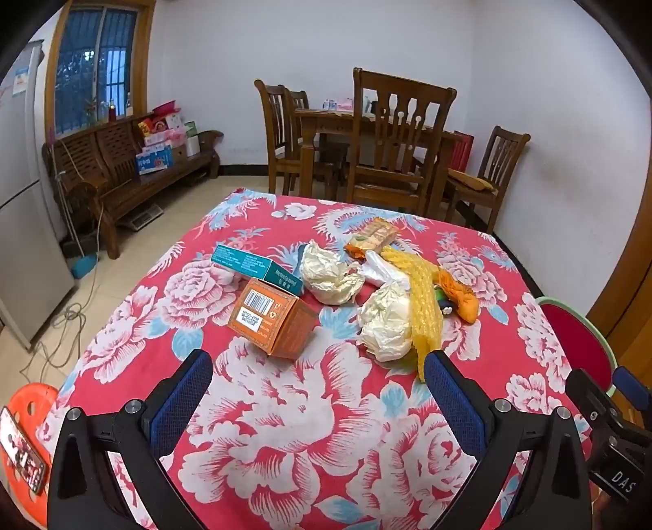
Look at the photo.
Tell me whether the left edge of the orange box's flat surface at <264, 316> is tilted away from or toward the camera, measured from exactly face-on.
Away.

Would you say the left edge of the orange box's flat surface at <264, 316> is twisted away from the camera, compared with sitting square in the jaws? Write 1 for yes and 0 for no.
1

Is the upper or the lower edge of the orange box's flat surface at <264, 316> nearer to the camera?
Lower.

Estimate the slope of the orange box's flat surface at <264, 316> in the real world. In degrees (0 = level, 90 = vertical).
30°.

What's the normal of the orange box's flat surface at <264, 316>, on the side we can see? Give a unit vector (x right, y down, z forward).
[-0.22, -0.50, -0.83]

